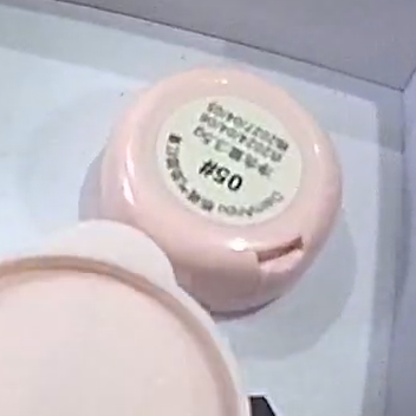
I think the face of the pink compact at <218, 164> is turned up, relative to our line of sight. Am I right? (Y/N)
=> Y
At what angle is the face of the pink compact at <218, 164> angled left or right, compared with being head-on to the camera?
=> 15 degrees right
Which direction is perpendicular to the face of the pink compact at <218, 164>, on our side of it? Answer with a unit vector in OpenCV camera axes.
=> x=0.22, y=-0.42, z=-0.88
